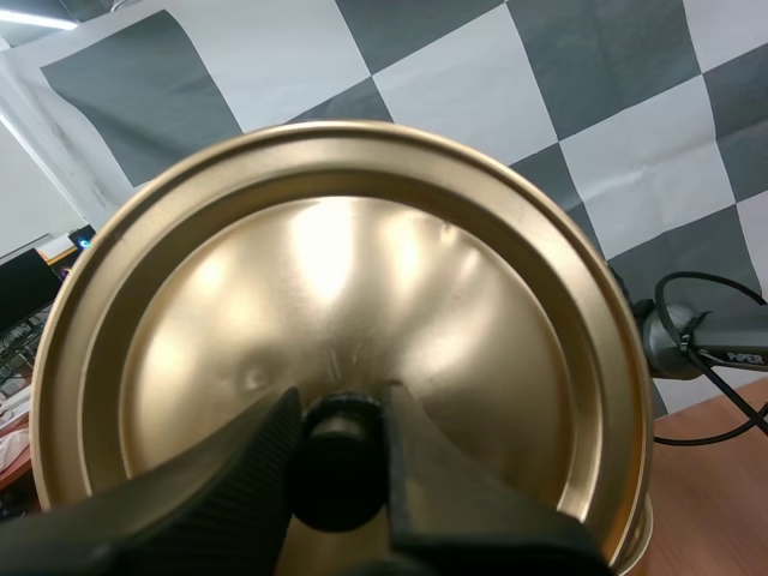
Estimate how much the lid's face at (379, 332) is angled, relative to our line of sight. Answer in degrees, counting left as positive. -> 0
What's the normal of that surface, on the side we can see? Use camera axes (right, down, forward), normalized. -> x=0.01, y=-0.03, z=-1.00
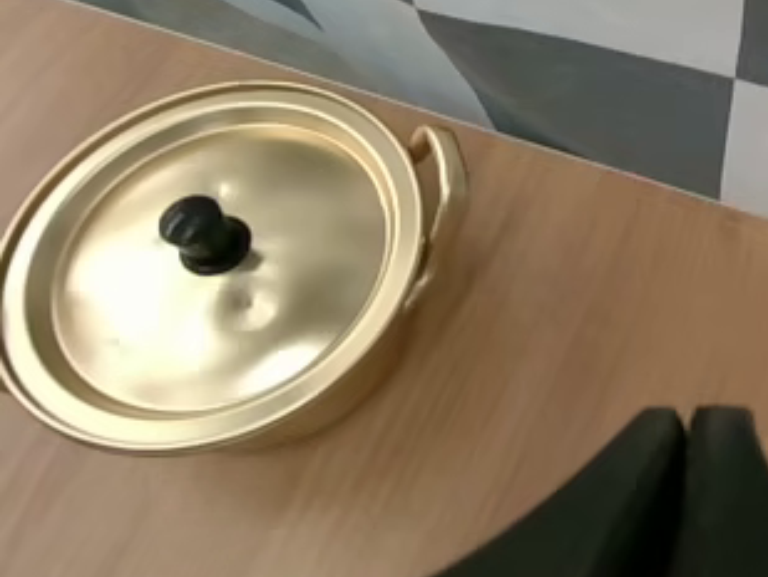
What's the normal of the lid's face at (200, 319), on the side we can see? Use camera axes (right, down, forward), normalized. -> x=-0.23, y=-0.45, z=-0.86
